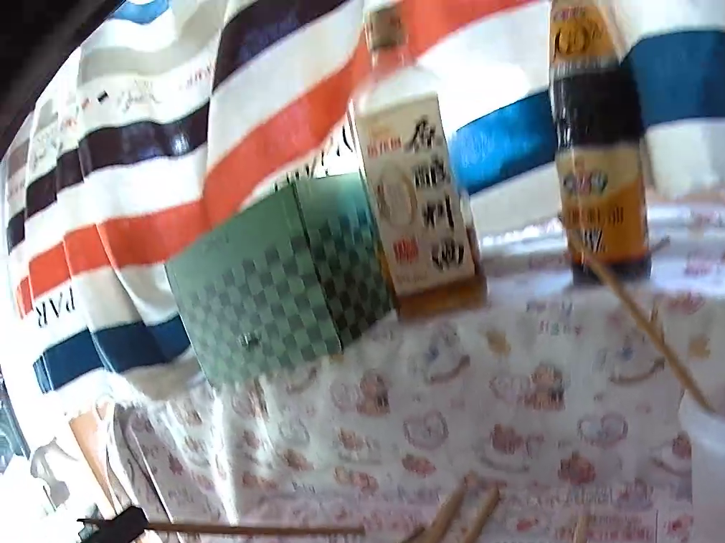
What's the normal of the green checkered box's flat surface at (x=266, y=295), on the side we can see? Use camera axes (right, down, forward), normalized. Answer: x=-0.48, y=0.26, z=-0.84
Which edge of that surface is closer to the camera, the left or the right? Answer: The right edge
